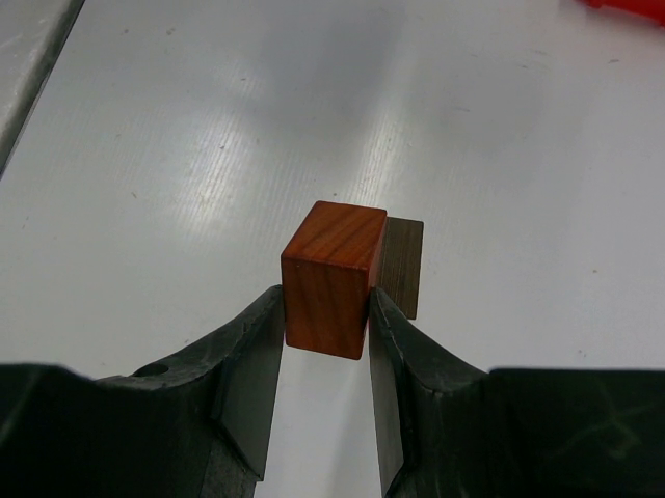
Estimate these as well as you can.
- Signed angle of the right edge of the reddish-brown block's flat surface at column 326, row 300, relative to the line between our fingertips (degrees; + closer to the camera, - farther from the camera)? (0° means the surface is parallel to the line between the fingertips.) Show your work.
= Normal (right, down, forward): [-0.18, 0.52, -0.84]
Line between the fingertips: [1.00, 0.00, -0.03]
Result: 9
